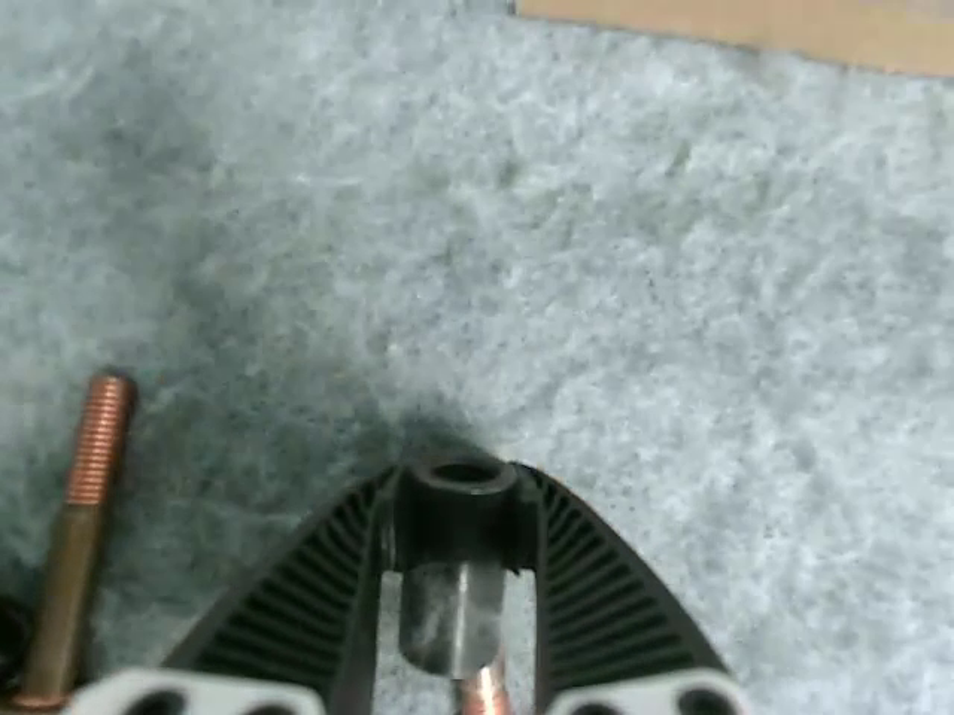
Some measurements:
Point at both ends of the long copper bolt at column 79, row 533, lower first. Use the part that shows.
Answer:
column 45, row 711 and column 113, row 375
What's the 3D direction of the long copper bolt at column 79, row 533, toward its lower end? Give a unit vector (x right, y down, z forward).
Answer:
x=-0.11, y=0.98, z=-0.18
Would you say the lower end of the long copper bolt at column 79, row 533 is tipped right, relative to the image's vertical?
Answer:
no
